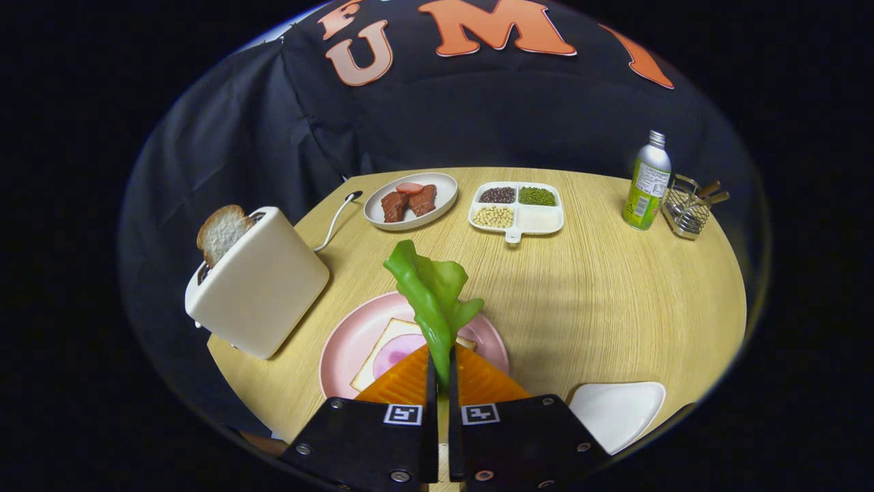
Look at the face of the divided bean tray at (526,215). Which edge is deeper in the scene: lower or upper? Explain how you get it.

Normal (right, down, forward): x=-0.27, y=-0.68, z=-0.68
Result: The upper edge.

